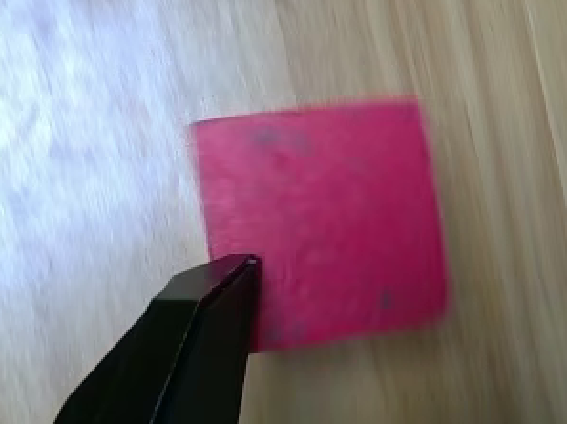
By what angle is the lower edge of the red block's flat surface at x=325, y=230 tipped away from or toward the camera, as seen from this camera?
1° toward
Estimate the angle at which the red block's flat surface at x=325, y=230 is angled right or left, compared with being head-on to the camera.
5° right
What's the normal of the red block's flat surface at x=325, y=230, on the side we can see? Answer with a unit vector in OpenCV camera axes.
[0.04, -0.05, -1.00]
